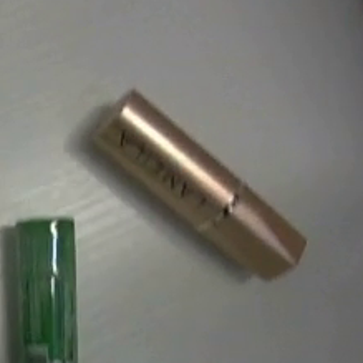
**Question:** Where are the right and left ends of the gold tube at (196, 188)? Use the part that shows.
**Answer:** (290, 269) and (108, 112)

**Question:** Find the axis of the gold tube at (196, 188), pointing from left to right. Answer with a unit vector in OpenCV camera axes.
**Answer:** x=0.70, y=0.65, z=0.30

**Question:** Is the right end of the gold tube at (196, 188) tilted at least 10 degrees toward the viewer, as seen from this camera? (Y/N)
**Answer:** N

